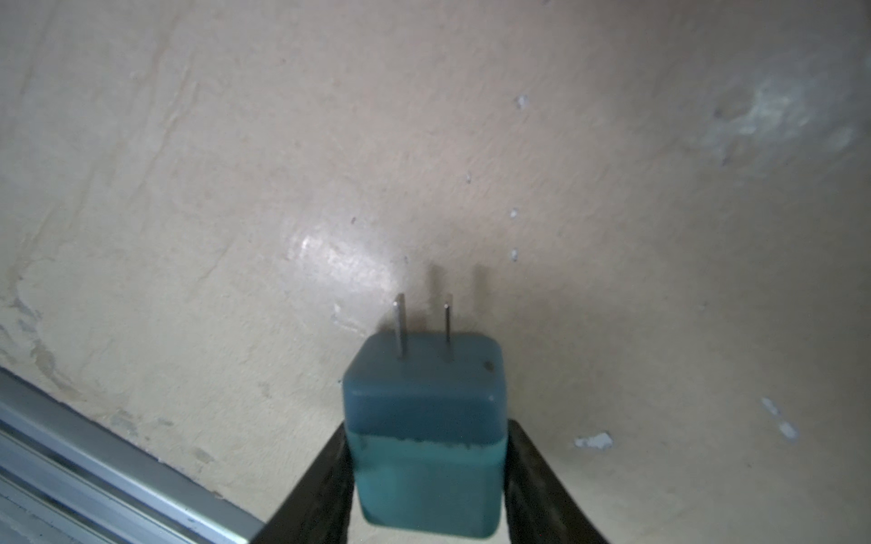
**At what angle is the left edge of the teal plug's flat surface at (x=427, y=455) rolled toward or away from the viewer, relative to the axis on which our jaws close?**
Away by 8 deg

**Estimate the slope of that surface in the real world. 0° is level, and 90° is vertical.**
2 deg

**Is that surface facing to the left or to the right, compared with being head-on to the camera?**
Left

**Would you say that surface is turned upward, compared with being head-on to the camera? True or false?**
False

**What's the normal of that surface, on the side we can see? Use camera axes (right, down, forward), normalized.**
[-0.11, 0.24, -0.96]

